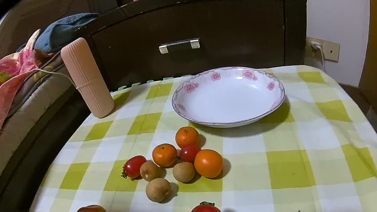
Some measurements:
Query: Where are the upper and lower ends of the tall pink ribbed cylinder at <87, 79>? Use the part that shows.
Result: <71, 42> and <106, 115>
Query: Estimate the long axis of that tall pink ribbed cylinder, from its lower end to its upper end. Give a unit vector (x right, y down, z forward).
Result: x=-0.19, y=-0.83, z=-0.52
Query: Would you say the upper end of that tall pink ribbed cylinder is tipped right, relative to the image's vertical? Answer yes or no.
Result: no
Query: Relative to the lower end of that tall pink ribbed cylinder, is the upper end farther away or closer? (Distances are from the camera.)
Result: closer
